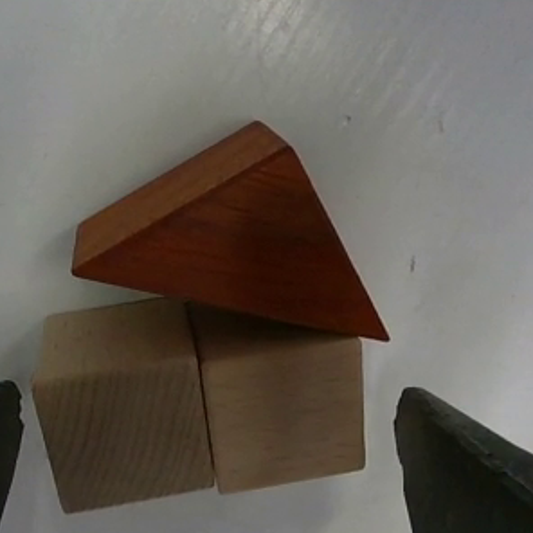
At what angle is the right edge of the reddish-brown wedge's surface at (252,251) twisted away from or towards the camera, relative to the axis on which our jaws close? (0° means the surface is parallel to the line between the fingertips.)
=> away by 8°
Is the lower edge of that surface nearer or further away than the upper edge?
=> further away
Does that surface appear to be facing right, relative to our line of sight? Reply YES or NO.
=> YES
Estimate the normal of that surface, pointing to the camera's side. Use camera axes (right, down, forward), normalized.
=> x=0.17, y=0.34, z=-0.92
